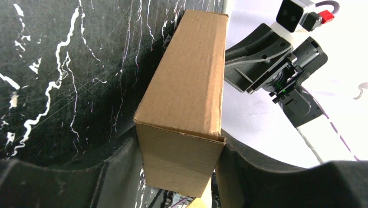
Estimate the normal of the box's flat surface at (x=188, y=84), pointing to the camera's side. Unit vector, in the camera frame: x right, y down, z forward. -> (0.10, -0.67, -0.74)
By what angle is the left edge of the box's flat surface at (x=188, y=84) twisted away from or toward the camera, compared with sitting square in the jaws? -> 5 deg toward
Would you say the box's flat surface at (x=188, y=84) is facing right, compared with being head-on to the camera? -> Yes
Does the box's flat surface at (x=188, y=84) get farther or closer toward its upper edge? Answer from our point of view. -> Farther
